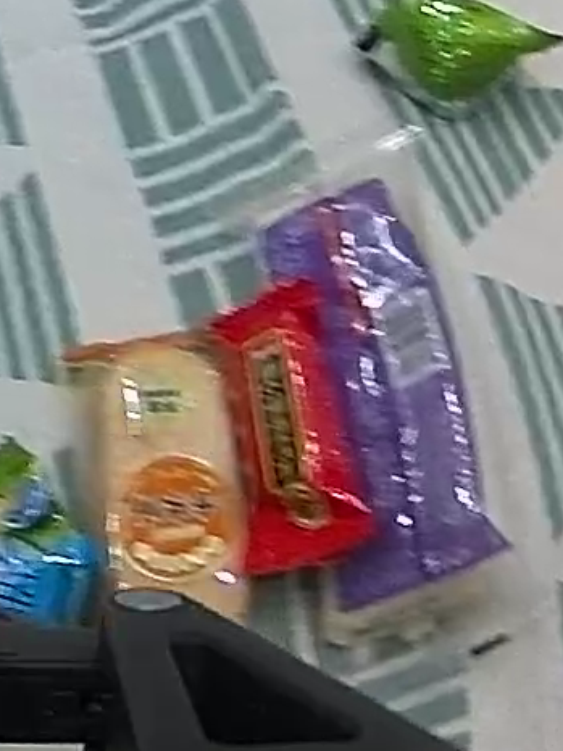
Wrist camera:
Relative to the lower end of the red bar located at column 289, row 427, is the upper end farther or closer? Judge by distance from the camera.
farther
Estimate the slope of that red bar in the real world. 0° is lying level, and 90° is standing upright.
4 degrees
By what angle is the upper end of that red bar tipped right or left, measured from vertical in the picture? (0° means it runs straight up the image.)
10 degrees left
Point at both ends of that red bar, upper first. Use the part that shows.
column 261, row 285 and column 309, row 569
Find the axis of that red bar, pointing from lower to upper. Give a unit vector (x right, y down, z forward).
[-0.20, -0.92, 0.33]
